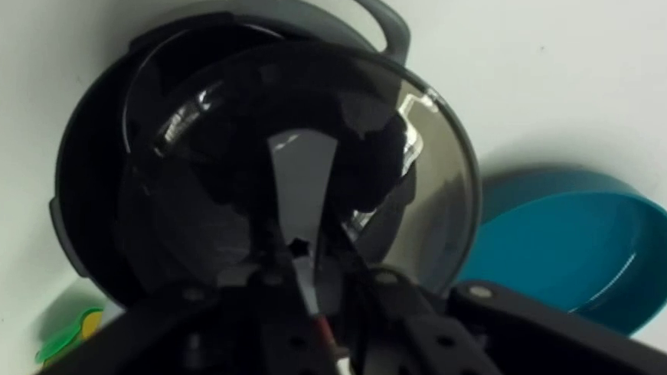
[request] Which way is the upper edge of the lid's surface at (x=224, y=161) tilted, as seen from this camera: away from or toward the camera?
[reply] Toward the camera.
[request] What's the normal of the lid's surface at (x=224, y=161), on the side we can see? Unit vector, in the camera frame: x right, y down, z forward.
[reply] [0.16, 0.39, -0.91]
